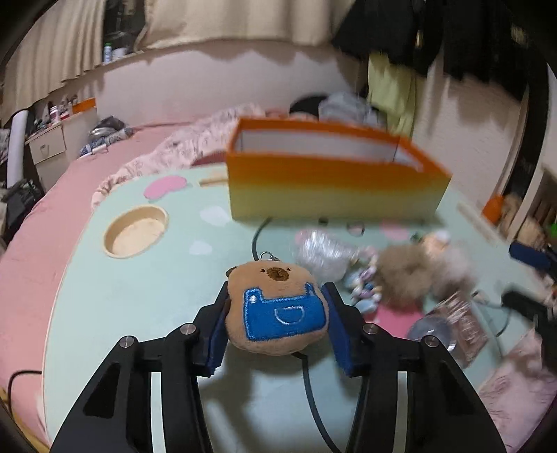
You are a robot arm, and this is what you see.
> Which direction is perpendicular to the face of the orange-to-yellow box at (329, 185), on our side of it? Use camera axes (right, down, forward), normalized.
[0.07, 0.71, -0.70]
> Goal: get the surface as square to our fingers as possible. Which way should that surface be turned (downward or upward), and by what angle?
turn it 32° upward
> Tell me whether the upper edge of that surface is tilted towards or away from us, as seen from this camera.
towards us
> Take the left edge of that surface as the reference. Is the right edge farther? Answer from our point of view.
yes
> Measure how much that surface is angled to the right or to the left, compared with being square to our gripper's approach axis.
4° to the right
